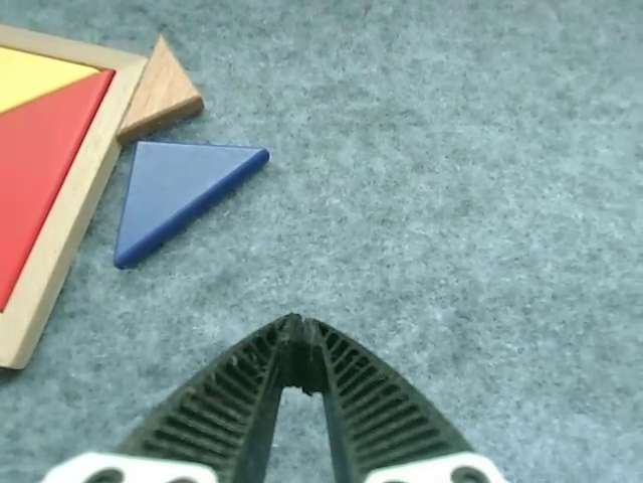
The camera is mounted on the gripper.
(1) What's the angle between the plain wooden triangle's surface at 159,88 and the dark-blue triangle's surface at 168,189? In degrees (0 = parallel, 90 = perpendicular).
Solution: 0°
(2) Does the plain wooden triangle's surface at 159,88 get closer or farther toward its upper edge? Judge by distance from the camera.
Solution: Farther
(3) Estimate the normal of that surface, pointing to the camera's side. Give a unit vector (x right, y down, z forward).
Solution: (0.03, -0.33, -0.94)
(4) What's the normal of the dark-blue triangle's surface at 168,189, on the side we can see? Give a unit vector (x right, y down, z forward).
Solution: (0.03, -0.32, -0.95)
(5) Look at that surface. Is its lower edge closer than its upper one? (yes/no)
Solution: Yes
